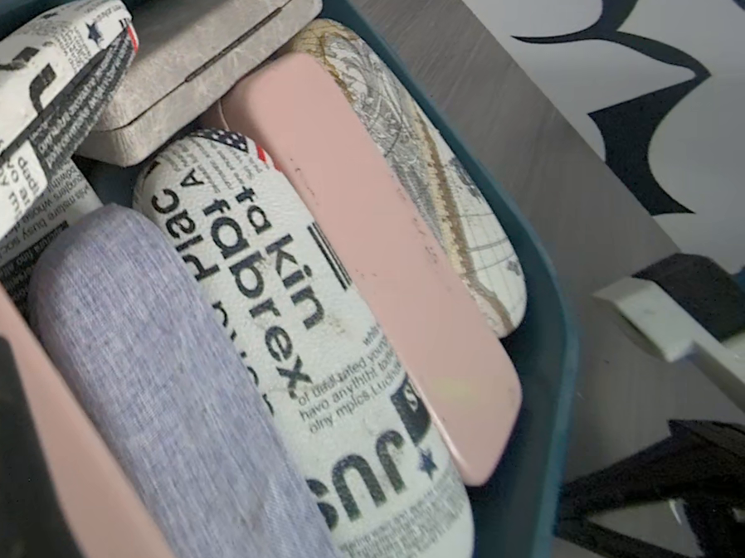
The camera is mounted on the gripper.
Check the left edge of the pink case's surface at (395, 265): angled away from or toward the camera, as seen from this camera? toward
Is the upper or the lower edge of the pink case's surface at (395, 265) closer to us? lower
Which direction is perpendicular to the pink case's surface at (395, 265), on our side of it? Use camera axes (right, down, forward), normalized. x=0.84, y=-0.21, z=-0.50
